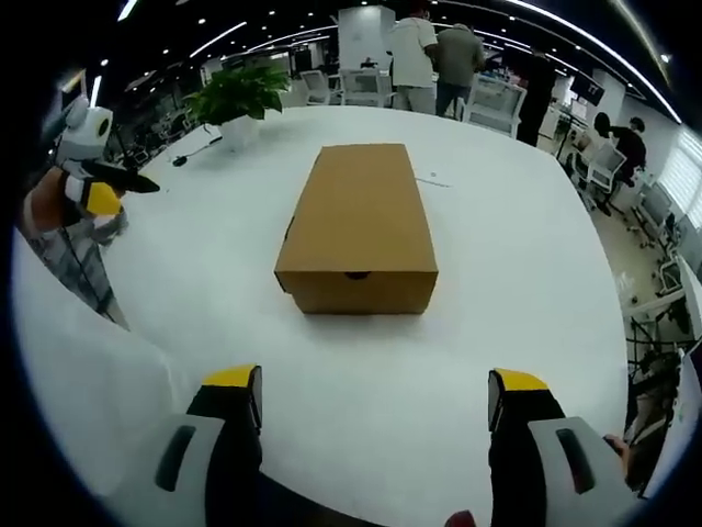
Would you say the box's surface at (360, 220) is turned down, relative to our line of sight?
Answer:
nope
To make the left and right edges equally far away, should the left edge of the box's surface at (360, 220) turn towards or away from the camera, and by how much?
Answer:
turn it 3 deg towards the camera
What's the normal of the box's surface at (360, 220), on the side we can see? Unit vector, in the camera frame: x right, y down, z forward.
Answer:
[-0.07, -0.62, -0.78]
